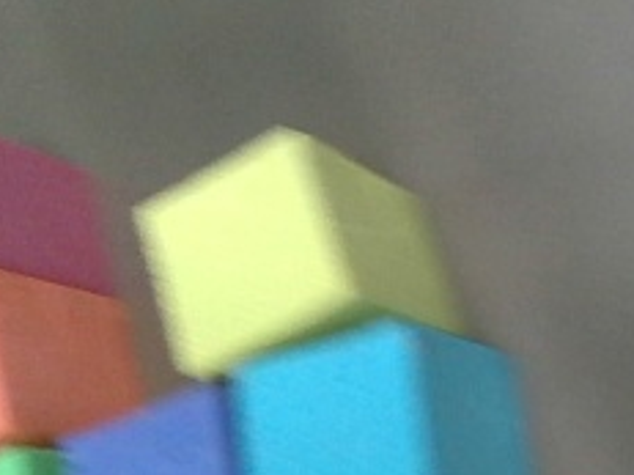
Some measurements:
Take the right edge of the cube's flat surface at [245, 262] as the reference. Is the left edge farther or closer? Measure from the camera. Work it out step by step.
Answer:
Normal (right, down, forward): x=-0.62, y=-0.29, z=-0.73
Result: farther
